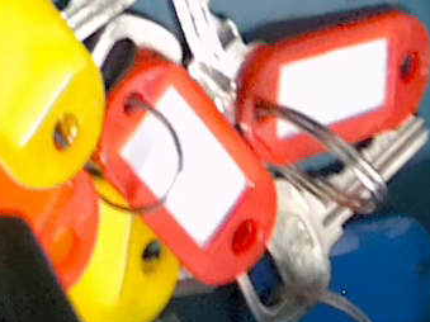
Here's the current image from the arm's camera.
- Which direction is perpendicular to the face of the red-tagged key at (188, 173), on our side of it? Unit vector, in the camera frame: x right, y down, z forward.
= [0.63, 0.42, -0.65]
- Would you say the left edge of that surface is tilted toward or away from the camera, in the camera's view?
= Toward
